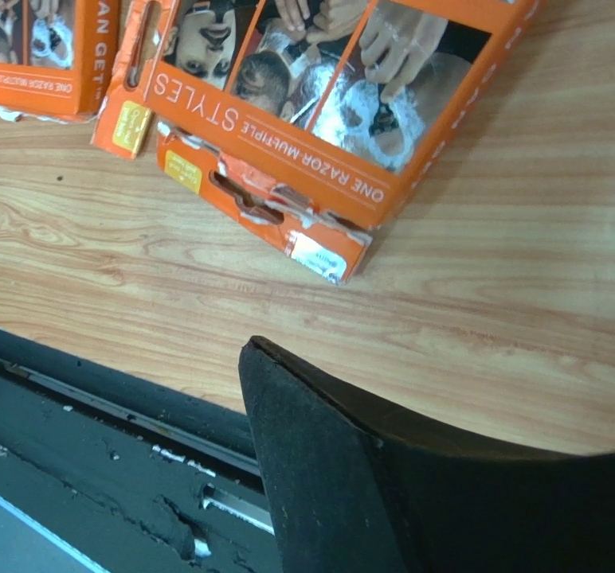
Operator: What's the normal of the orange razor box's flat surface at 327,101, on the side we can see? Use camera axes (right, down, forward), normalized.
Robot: x=-0.37, y=0.28, z=-0.89
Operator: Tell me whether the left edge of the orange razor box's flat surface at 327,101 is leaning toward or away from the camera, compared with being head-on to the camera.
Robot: away from the camera
